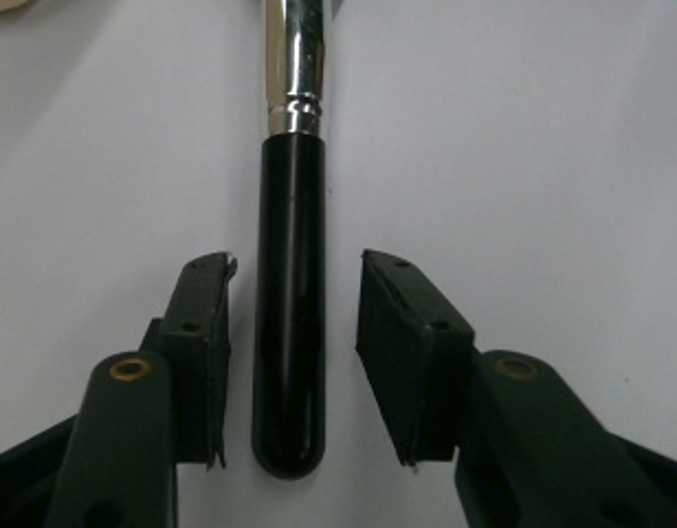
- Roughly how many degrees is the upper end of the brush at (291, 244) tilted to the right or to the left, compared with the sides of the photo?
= right by 1°
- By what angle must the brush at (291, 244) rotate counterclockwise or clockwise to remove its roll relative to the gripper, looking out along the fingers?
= turn it CCW by 3°
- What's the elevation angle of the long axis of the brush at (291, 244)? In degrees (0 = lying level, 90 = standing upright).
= 2°
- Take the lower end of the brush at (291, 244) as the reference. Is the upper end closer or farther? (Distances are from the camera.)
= farther
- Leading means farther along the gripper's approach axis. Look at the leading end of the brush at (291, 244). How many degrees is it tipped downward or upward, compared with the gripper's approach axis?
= up by 60°
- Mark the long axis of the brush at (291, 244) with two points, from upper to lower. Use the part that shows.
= (297, 0) and (285, 478)
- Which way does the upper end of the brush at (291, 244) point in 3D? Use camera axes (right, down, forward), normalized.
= (0.00, -0.97, 0.23)
